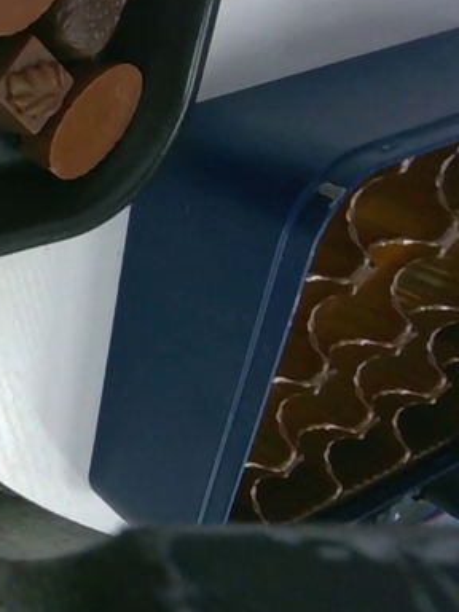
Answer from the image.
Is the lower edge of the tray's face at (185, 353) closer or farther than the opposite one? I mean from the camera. farther
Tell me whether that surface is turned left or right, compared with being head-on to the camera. left
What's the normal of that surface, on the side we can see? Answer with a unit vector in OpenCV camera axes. (-0.63, 0.30, -0.72)
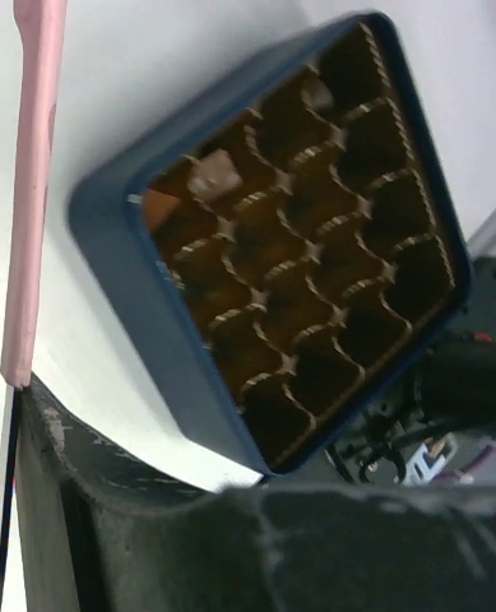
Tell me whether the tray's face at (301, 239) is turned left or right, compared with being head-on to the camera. right
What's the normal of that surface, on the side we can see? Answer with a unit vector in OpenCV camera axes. (0.68, 0.16, -0.72)
